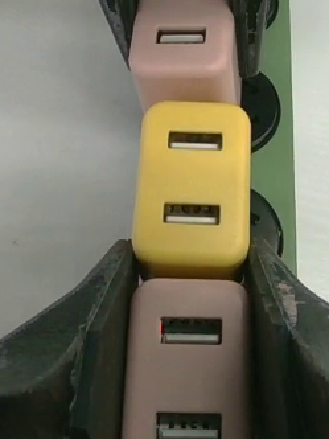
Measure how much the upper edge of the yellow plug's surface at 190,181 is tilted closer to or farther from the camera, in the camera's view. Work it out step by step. Normal (right, down, forward): x=-0.07, y=-0.33, z=-0.94
Result: Farther by 23 degrees
